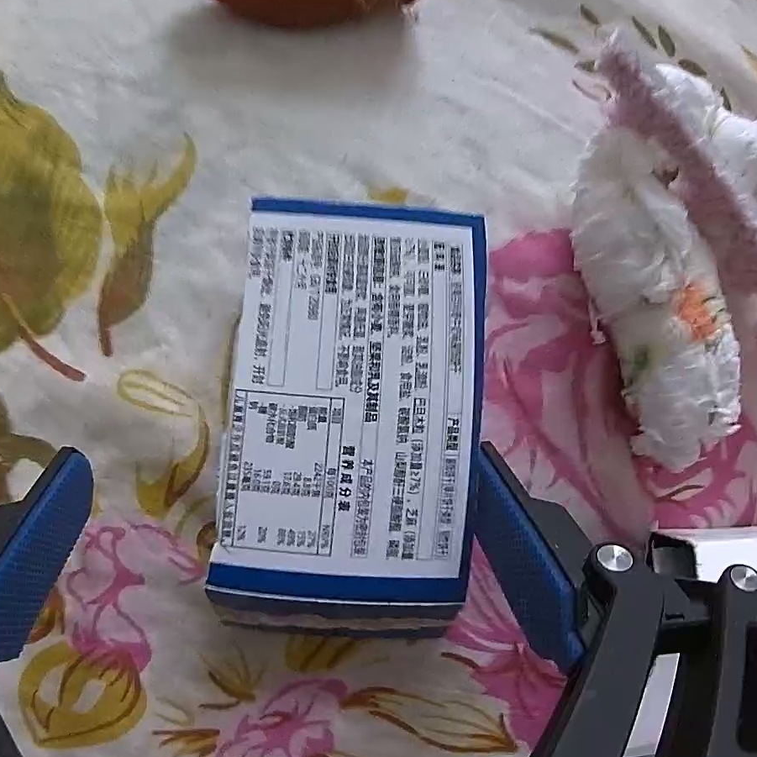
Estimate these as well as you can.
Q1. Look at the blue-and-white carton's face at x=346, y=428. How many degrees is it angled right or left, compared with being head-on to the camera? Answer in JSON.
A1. {"direction": "right", "degrees": 3}

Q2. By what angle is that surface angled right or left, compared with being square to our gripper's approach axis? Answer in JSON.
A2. {"direction": "left", "degrees": 7}

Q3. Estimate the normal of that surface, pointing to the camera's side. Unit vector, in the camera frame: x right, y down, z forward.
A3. x=0.11, y=-0.13, z=-0.99

